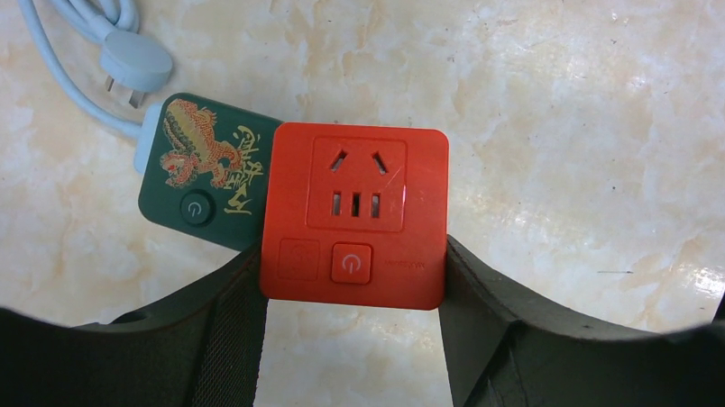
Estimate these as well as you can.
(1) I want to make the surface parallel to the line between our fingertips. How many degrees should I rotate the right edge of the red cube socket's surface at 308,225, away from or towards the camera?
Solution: turn it away from the camera by 2 deg
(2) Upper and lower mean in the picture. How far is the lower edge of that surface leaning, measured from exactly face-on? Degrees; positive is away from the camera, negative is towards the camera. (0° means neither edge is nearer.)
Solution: -6
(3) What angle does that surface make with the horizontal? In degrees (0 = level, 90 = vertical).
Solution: 14 deg
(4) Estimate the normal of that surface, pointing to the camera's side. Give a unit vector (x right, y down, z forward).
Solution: [-0.01, -0.16, -0.99]
